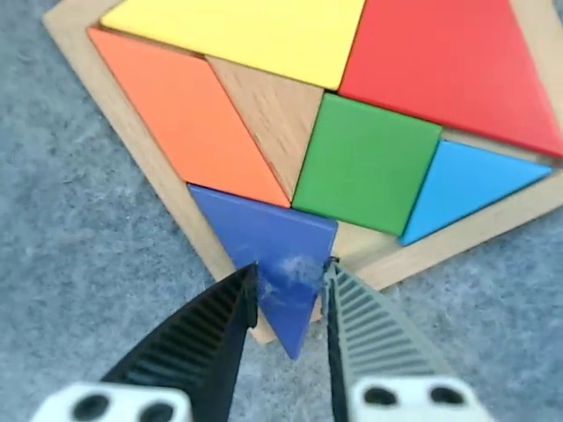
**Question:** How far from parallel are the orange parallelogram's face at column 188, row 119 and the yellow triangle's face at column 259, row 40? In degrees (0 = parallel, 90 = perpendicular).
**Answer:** 0 degrees

